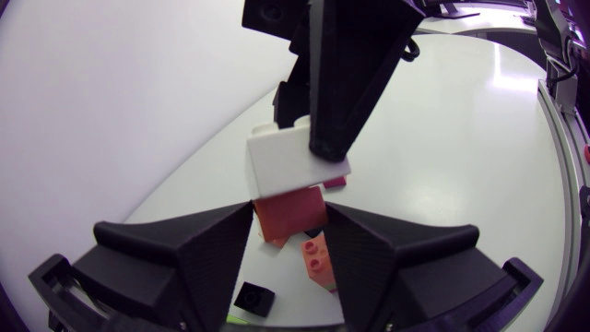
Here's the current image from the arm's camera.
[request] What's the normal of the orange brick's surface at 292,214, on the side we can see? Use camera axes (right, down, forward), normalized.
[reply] (0.23, 0.00, -0.97)
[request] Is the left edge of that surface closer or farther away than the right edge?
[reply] closer
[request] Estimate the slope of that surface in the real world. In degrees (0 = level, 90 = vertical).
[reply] 62°
